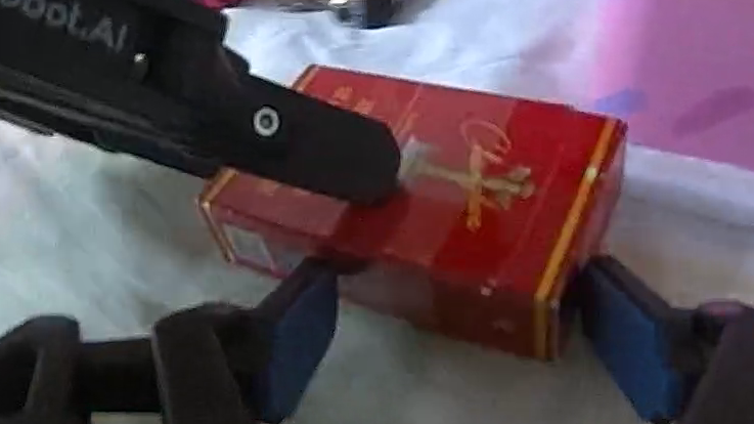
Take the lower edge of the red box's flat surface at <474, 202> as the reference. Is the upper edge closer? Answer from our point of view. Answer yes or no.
No.
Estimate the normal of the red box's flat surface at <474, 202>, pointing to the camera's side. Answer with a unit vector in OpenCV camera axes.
(-0.19, -0.63, -0.75)
